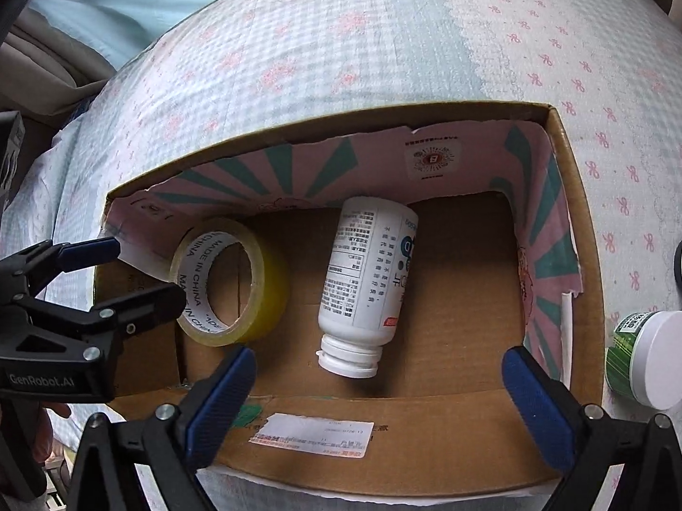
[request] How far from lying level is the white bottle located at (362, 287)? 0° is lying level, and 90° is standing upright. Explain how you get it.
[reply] Ends: lower (346, 376); upper (378, 198)
Axis, upper to lower (right, down, forward): x=-0.18, y=0.98, z=-0.07
Up: x=-0.32, y=-0.16, z=-0.93
Result: 2°
